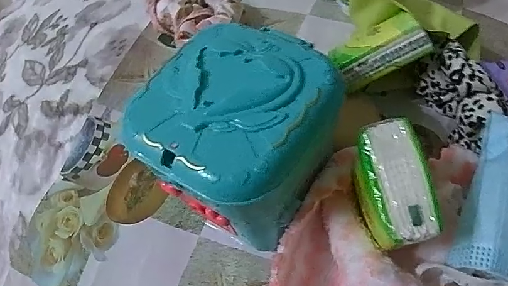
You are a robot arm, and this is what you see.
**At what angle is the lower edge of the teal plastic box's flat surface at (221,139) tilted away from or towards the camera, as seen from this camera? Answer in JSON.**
{"direction": "towards", "degrees": 31}

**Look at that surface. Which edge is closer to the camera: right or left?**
Right

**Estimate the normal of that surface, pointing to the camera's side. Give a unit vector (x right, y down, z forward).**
x=-0.17, y=-0.49, z=-0.86

